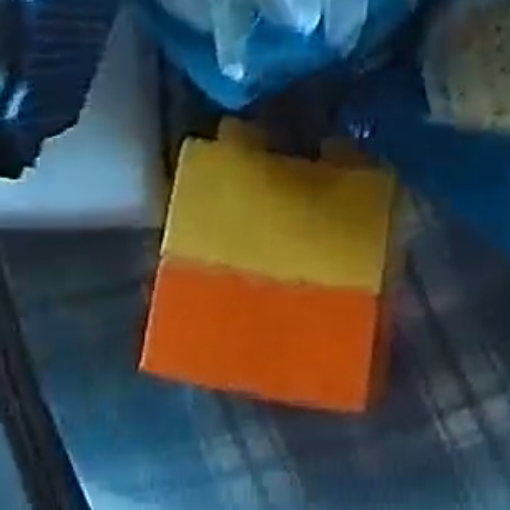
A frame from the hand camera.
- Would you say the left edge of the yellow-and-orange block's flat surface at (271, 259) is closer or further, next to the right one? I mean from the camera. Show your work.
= Normal (right, down, forward): [-0.22, -0.03, -0.97]
Result: further
